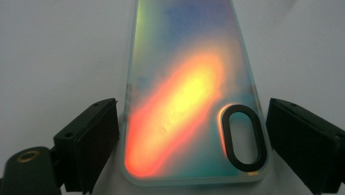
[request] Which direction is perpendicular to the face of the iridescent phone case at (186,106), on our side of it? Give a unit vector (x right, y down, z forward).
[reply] x=0.01, y=-0.41, z=-0.91
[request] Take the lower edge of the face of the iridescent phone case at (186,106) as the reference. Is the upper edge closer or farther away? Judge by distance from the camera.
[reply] farther away
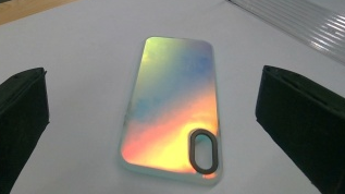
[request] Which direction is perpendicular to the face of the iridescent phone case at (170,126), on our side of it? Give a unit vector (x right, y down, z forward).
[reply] x=0.09, y=-0.64, z=-0.76
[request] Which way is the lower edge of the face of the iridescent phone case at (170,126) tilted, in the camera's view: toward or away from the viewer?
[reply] toward
